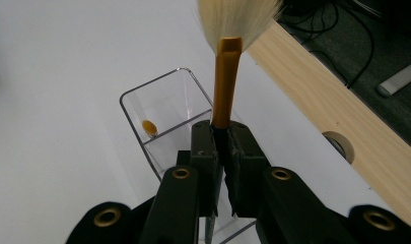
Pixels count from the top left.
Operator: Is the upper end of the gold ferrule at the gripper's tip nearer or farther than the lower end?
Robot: Nearer.
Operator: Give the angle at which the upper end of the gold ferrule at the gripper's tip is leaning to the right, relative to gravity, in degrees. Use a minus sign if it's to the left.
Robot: -6
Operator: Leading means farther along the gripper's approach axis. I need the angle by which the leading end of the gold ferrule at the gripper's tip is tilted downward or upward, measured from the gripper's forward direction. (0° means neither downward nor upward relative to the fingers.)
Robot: 73° downward.
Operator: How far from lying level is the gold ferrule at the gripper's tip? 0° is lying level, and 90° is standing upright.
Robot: 60°.
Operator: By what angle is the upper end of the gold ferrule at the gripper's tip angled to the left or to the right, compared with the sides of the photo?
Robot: 6° to the right.
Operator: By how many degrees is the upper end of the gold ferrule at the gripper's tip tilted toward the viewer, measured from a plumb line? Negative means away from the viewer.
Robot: -30
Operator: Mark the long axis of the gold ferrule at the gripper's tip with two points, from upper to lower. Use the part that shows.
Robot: (230, 37) and (220, 128)
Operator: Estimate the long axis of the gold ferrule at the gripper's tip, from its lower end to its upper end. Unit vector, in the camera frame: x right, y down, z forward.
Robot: [0.05, -0.82, -0.58]
